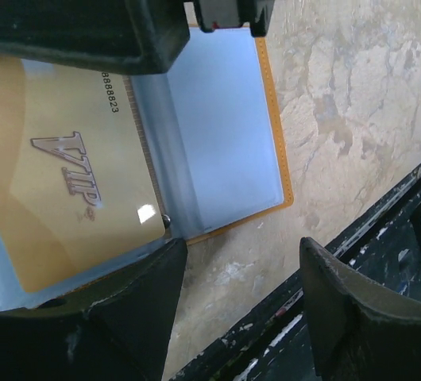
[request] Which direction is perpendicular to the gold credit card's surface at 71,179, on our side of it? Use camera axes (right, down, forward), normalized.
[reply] x=0.50, y=0.06, z=-0.86
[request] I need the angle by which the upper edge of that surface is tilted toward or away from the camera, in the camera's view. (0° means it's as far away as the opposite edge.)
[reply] 2° toward
